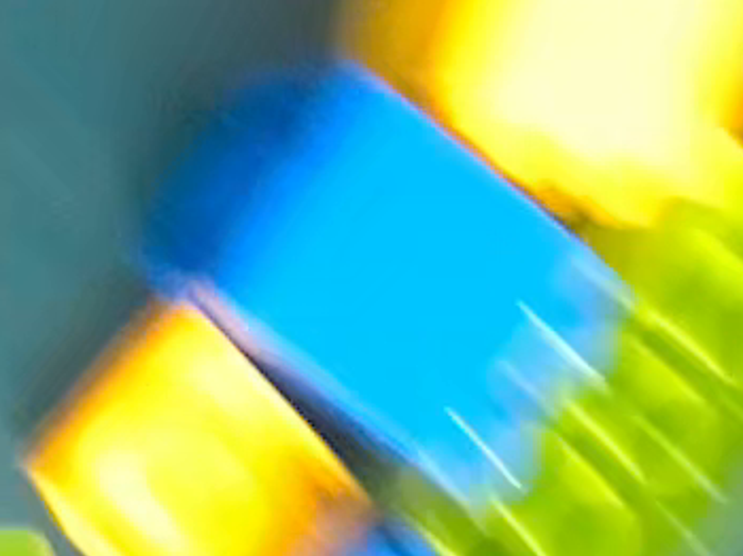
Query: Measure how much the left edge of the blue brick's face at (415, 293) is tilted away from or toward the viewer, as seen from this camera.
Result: toward the viewer by 25°
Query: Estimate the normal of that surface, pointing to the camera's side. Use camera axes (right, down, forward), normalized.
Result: x=0.39, y=0.08, z=-0.92
